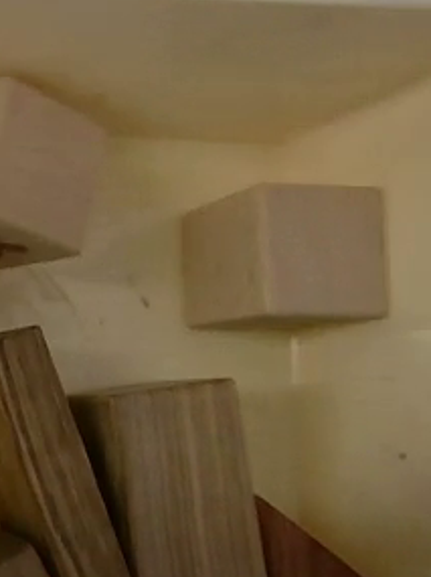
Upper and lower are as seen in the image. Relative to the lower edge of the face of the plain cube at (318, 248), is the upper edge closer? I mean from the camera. nope
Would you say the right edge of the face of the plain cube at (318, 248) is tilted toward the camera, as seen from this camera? nope
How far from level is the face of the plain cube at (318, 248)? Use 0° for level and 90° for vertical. 37°
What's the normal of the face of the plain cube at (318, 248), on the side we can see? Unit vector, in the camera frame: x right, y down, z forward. (0.51, -0.14, -0.85)
